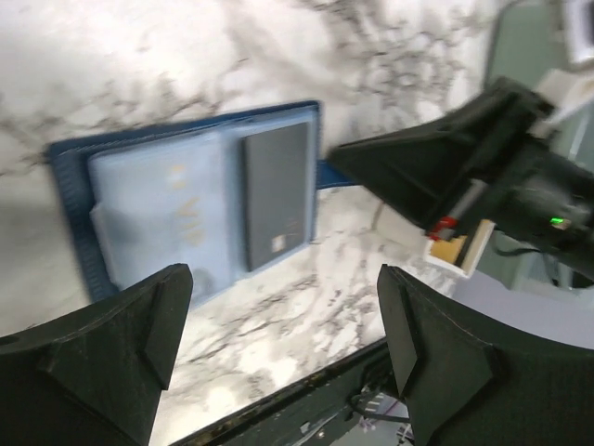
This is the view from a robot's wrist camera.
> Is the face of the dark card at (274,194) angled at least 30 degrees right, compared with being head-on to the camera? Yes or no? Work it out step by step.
Normal (right, down, forward): (0.74, 0.33, -0.59)
Result: Yes.
